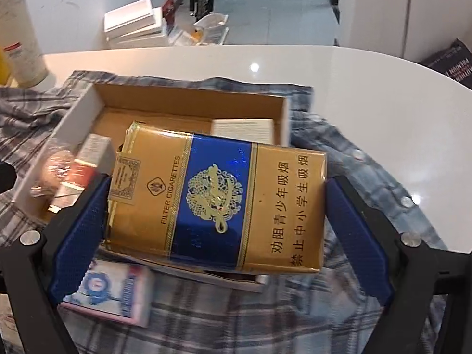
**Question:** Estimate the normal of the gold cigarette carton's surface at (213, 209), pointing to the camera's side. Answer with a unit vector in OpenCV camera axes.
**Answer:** x=0.14, y=-0.22, z=-0.96

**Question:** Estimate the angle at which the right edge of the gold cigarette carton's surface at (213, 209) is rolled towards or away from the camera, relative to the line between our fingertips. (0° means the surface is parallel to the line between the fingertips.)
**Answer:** Away from the camera by 4 degrees

